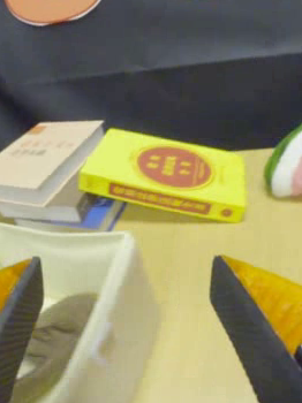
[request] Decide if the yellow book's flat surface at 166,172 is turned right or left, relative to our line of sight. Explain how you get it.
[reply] Normal (right, down, forward): x=0.19, y=-0.70, z=-0.69
Result: Right.
